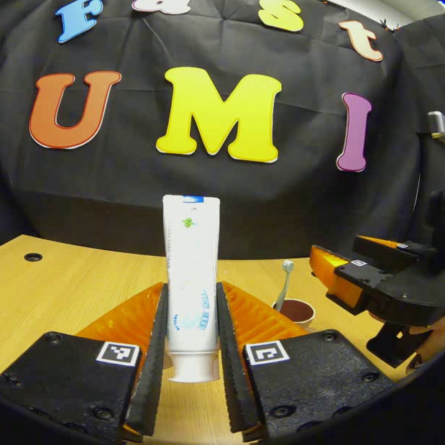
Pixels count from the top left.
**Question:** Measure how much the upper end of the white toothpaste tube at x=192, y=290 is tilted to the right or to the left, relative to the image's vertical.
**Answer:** 1 degree left

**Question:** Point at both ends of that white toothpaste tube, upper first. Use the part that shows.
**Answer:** x=190, y=195 and x=194, y=382

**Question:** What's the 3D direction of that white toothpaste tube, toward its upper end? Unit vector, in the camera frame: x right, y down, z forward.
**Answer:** x=-0.06, y=-0.97, z=0.23

